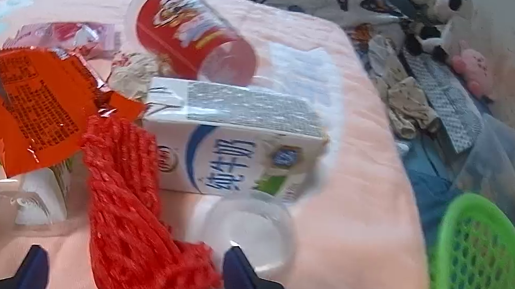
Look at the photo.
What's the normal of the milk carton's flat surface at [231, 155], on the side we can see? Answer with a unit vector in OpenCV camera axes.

(0.11, 0.70, -0.70)

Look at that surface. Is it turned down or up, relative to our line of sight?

Down.

